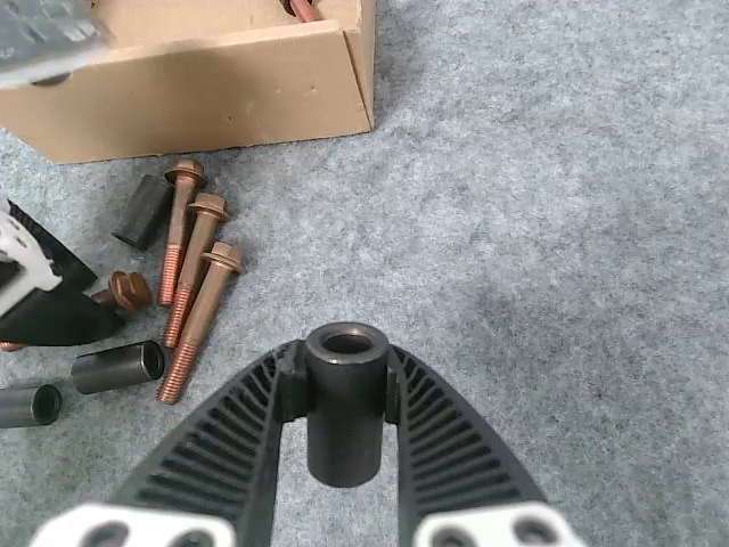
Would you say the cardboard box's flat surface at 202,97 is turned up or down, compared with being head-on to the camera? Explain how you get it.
Normal (right, down, forward): (-0.02, 0.93, -0.37)
Result: Down
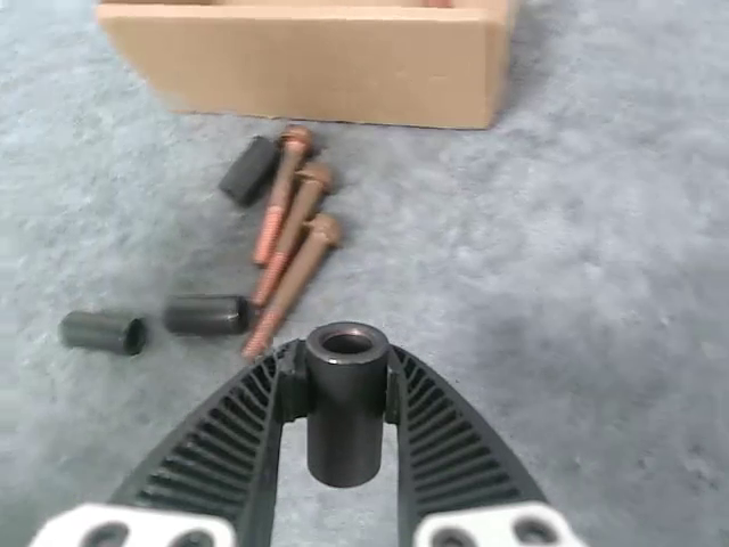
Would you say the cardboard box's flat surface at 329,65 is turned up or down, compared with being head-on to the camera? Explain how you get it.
Normal (right, down, forward): (-0.22, 0.92, -0.33)
Result: Down
